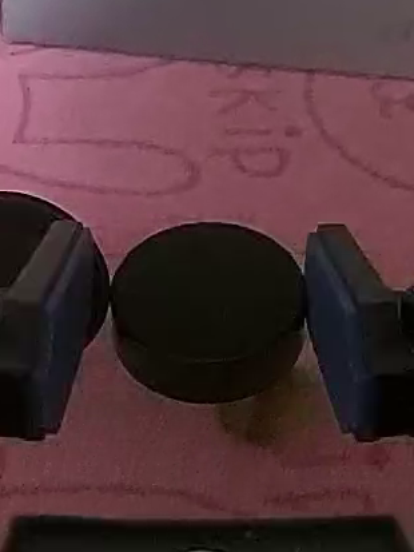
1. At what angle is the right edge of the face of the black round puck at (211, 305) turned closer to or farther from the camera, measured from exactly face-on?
2° farther.
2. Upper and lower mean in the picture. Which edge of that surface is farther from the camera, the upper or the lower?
Upper.
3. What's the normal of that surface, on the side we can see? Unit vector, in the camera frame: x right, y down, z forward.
x=0.02, y=-0.65, z=-0.76
